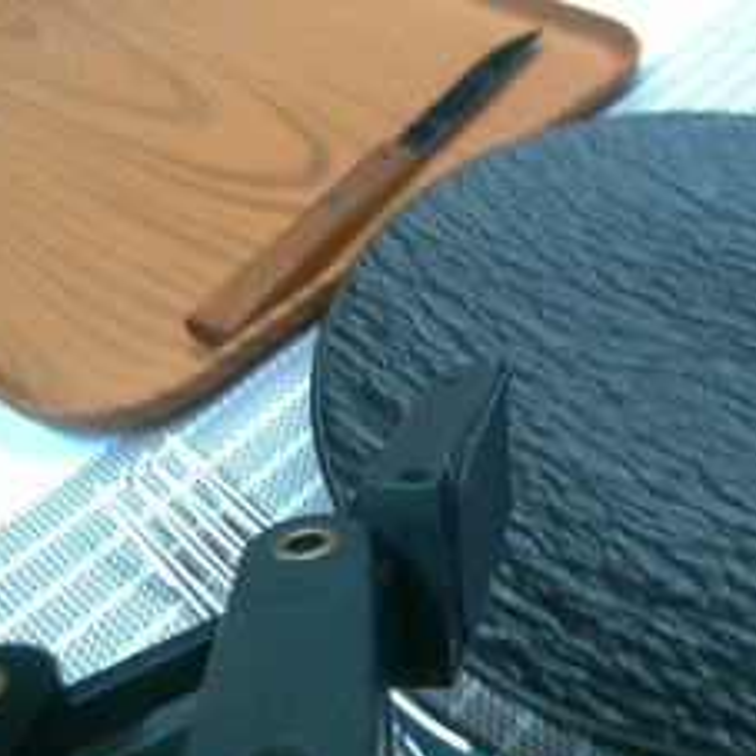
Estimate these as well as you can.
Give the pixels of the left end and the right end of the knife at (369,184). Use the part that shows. (200,343) and (536,29)
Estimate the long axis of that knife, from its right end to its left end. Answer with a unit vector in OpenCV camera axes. (-0.52, 0.68, -0.51)
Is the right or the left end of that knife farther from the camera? right
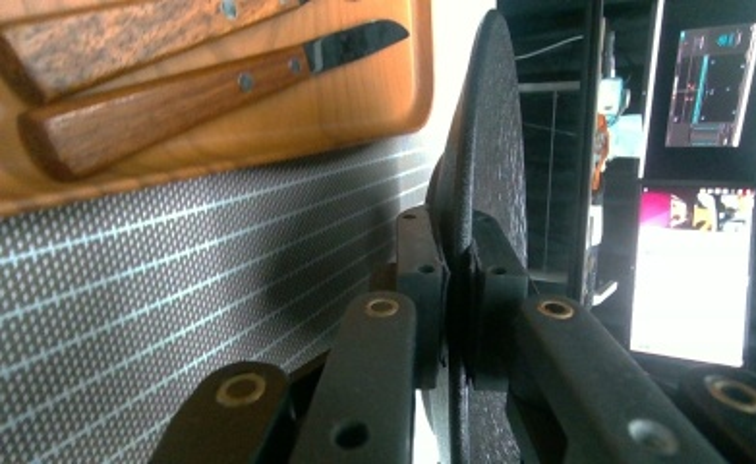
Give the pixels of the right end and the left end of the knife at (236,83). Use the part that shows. (405,26) and (30,154)
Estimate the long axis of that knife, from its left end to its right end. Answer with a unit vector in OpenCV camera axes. (0.43, -0.51, 0.75)
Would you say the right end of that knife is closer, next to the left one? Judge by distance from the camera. no
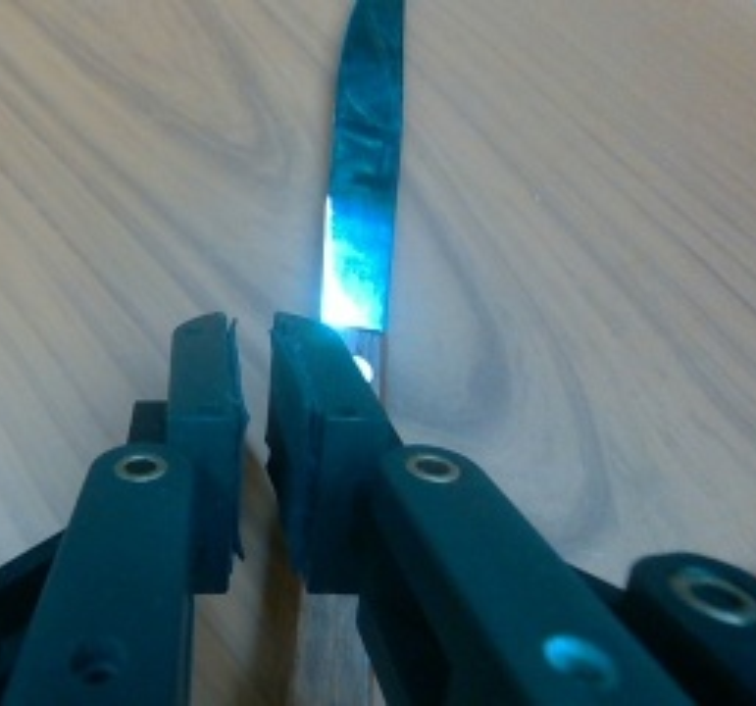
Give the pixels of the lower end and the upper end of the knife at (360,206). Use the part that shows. (348,387) and (373,0)
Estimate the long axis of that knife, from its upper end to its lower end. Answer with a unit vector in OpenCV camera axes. (-0.05, 0.92, -0.39)
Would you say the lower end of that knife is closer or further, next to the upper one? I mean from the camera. closer
